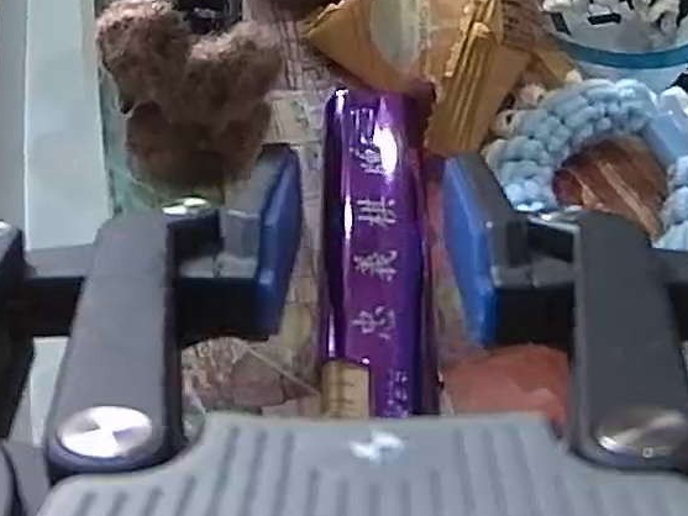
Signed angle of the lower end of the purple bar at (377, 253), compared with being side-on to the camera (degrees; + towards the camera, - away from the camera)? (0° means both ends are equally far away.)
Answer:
34
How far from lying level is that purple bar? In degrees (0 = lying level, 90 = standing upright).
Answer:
0°.
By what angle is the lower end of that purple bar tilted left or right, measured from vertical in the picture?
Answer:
Right by 1°.
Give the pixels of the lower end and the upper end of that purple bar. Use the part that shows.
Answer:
(381, 417) and (374, 88)
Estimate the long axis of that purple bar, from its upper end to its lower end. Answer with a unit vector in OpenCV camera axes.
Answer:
(-0.01, 0.84, -0.54)
